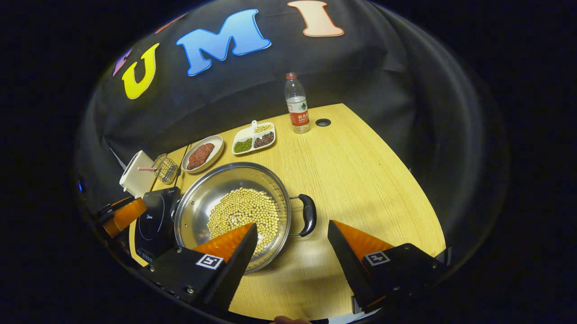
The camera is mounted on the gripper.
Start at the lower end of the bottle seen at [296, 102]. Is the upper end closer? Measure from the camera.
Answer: Yes
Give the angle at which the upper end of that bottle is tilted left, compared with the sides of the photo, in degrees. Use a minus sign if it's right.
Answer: 11
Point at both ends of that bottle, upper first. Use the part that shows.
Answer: [290, 72] and [302, 133]
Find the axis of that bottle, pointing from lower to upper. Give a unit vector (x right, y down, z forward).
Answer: [-0.18, -0.79, -0.59]
